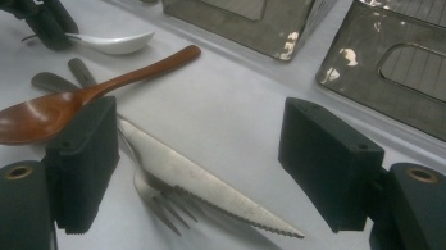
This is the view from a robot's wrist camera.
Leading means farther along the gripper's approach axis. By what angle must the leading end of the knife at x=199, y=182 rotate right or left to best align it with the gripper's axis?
Turn it 56 deg right.
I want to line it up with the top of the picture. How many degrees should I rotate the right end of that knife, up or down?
Turn it 32 deg up.
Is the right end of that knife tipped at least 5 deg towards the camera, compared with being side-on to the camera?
Yes.
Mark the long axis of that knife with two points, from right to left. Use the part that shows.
x=300, y=243 and x=113, y=128
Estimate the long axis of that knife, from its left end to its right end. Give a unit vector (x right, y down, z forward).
(0.87, 0.42, -0.26)
